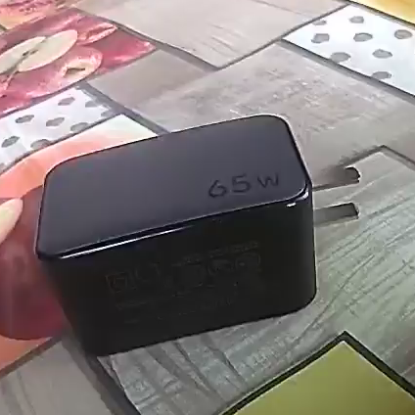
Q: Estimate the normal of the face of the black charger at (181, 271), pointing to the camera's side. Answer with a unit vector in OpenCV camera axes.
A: [0.12, 0.58, -0.80]
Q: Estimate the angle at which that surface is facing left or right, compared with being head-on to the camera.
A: Right by 8°.
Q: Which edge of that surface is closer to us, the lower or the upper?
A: Upper.
